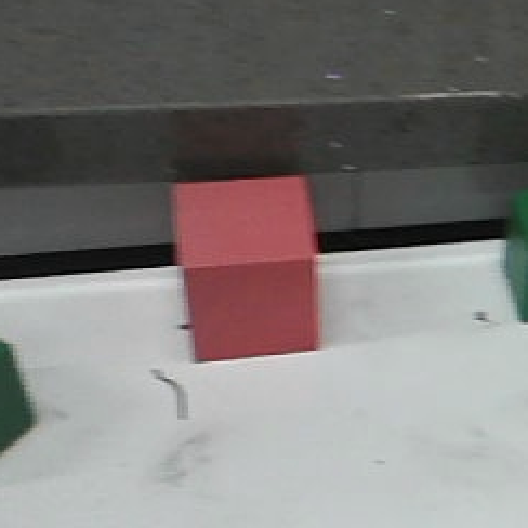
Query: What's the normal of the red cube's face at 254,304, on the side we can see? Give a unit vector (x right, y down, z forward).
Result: (0.10, 0.67, -0.74)
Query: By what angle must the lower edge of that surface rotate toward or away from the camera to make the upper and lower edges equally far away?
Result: Turn it 44° toward the camera
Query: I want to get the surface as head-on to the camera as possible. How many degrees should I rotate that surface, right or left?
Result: Turn it 8° left
